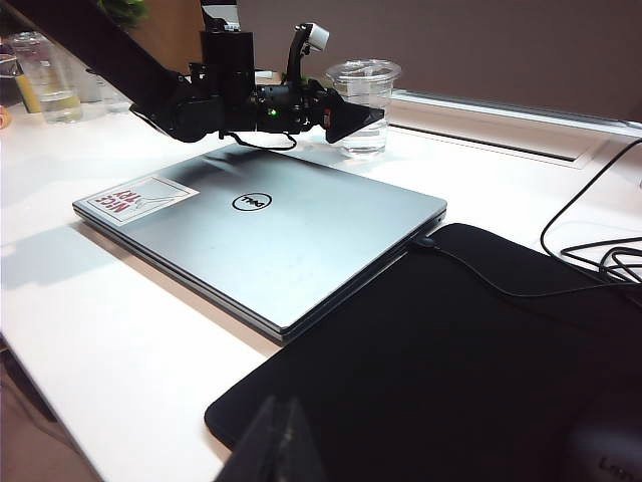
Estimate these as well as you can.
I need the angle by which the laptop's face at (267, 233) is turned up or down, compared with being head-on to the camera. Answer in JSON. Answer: {"direction": "up", "degrees": 60}
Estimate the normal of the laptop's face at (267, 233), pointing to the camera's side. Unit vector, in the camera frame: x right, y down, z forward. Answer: [-0.06, -0.85, -0.53]
